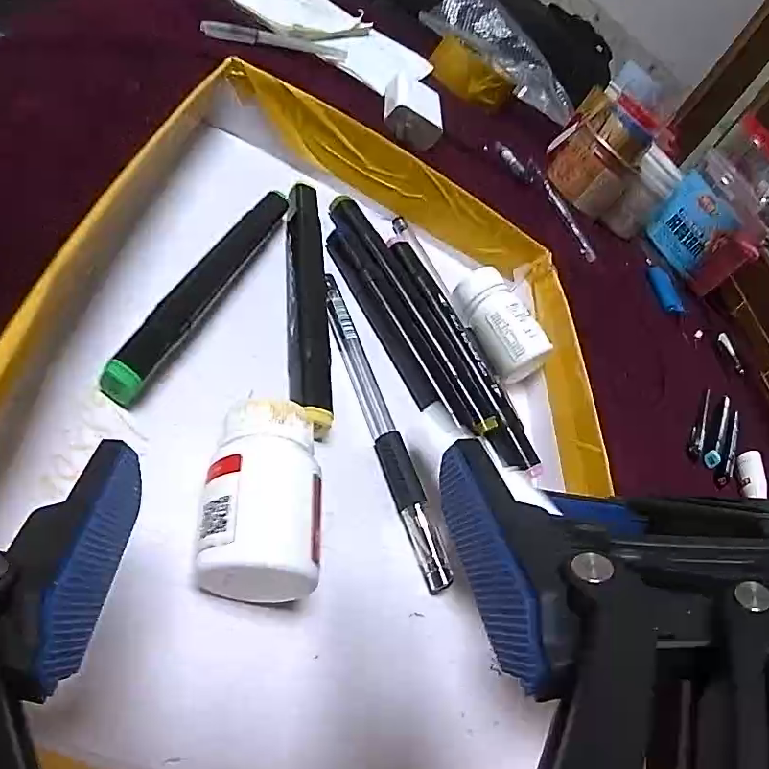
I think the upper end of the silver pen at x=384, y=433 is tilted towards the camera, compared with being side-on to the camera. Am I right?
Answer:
no
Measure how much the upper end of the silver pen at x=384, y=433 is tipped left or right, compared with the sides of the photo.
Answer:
21 degrees left
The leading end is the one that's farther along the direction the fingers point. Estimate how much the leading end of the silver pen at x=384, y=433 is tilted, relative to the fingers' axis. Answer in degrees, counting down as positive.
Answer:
-36
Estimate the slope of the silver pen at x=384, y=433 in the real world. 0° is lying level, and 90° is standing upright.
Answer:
2 degrees
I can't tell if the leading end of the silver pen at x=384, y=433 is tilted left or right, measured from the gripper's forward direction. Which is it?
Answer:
left
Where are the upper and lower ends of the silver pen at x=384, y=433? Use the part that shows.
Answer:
x=322, y=276 and x=443, y=590
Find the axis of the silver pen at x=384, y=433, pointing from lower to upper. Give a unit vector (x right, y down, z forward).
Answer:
(-0.34, -0.83, 0.44)
